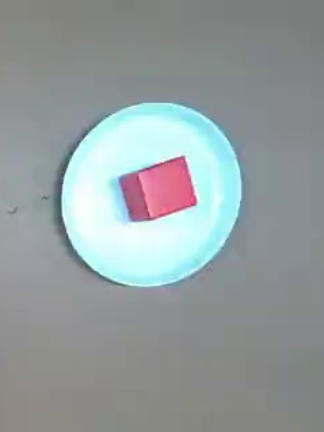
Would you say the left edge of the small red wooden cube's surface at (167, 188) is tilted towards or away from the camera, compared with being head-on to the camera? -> towards the camera
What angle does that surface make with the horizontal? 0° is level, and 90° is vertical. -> 1°
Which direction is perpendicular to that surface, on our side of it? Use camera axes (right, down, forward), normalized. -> (0.41, -0.02, -0.91)
